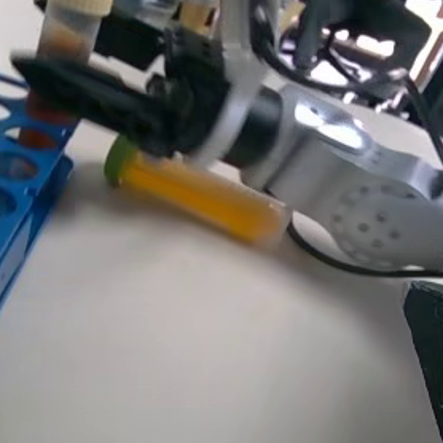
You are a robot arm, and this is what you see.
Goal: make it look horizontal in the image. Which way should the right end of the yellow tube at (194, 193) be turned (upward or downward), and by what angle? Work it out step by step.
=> Ends: right (284, 230); left (106, 157)
Result: turn it up by 22°
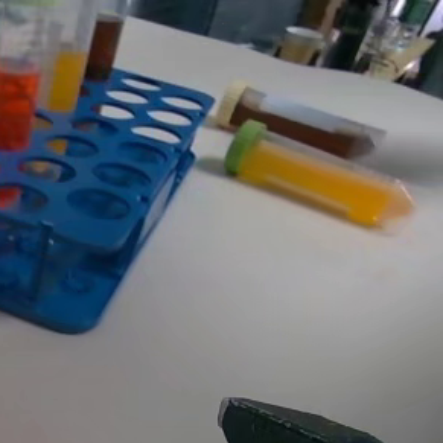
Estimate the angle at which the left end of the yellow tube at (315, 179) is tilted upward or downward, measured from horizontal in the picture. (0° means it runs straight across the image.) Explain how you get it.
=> Ends: left (230, 145); right (408, 215)
Result: up by 22°
